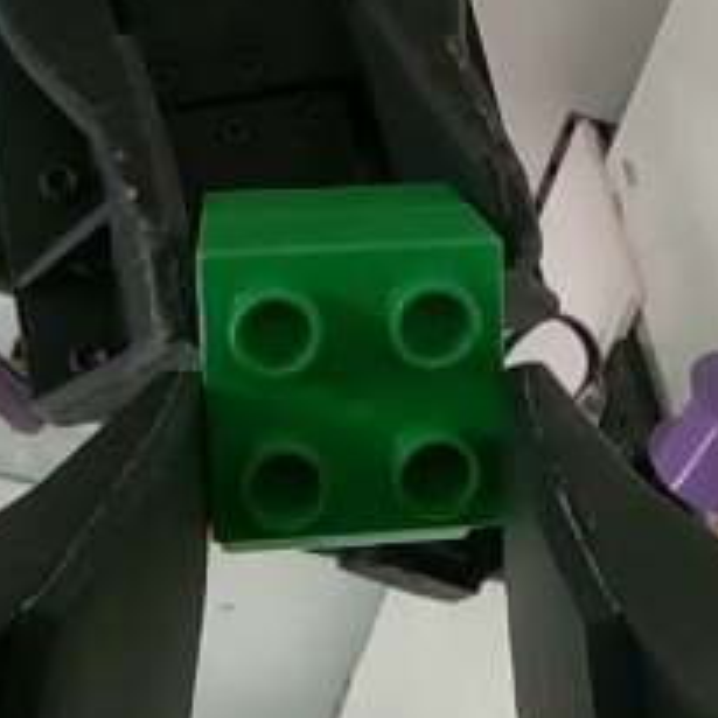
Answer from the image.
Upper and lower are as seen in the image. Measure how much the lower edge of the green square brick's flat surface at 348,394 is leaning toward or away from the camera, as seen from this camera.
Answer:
Away from the camera by 12°
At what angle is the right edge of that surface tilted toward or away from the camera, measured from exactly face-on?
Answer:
Away from the camera by 3°
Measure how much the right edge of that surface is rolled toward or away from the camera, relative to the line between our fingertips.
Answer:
Away from the camera by 6°
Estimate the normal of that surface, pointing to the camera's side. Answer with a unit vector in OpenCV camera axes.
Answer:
x=0.05, y=0.18, z=-0.98
